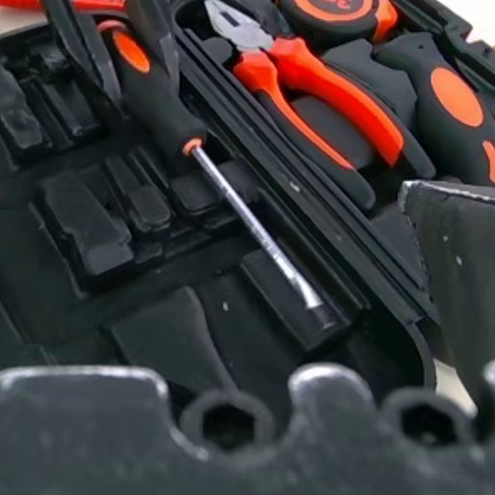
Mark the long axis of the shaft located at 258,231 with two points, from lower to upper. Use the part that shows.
327,320 and 192,146
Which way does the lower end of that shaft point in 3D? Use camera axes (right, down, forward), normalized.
(0.57, 0.77, -0.29)
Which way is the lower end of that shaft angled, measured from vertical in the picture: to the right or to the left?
Right.
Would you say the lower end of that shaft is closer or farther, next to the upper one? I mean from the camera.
Closer.
